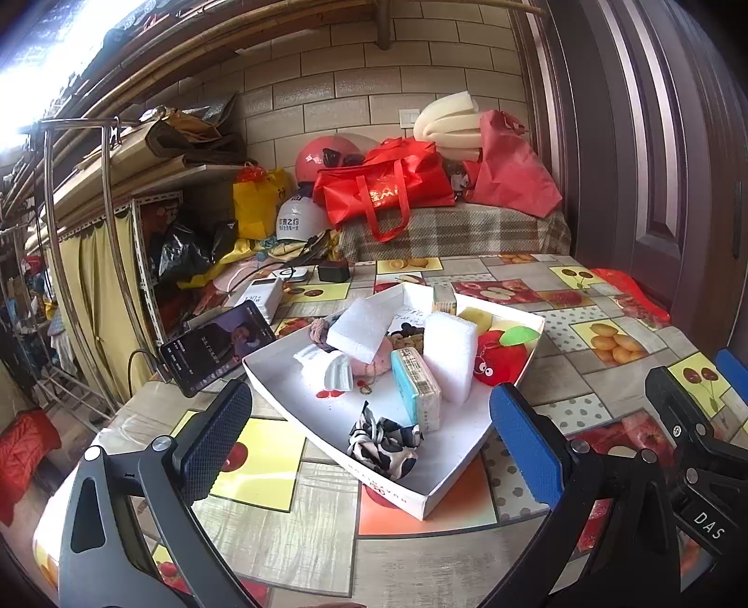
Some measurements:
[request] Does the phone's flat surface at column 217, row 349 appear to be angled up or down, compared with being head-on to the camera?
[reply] Up
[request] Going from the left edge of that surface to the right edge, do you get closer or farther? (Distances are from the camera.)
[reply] Farther
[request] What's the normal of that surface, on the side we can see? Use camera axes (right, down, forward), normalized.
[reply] [0.66, -0.40, -0.64]
